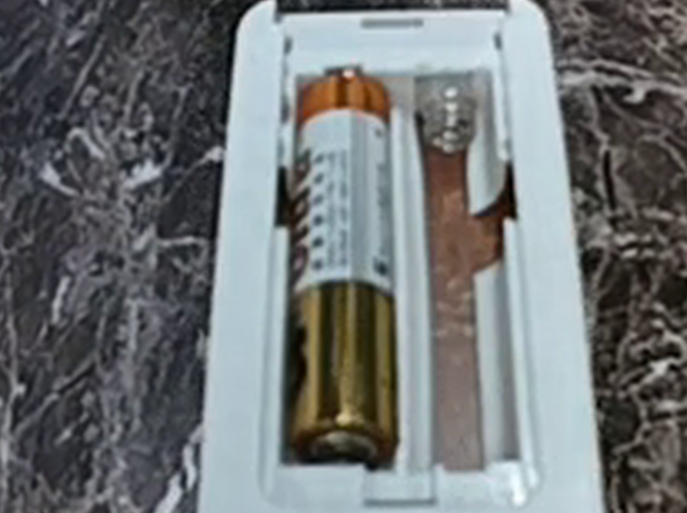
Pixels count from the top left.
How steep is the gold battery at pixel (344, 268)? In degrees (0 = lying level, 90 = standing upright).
3°
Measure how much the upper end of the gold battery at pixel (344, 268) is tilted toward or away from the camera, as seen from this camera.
34° away from the camera
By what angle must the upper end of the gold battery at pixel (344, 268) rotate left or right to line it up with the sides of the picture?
turn it 1° right
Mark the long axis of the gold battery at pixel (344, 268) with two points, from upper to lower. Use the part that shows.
(341, 71) and (347, 465)
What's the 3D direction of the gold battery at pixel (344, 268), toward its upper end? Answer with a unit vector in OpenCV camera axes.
[-0.01, -0.83, 0.55]
